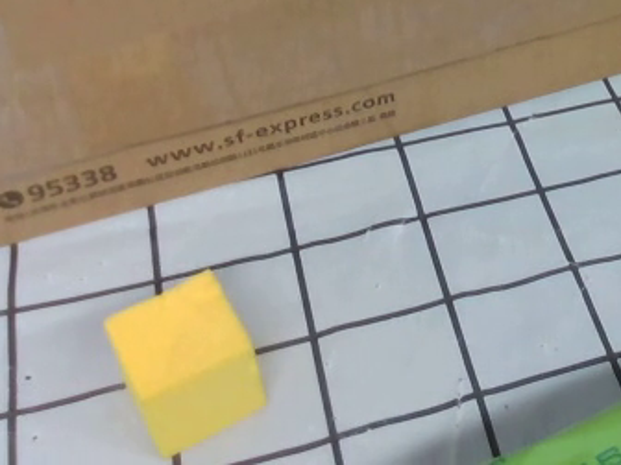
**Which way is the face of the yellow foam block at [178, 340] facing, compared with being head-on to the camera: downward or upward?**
Up.

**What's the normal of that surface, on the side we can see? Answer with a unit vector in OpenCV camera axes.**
(-0.11, -0.62, -0.78)

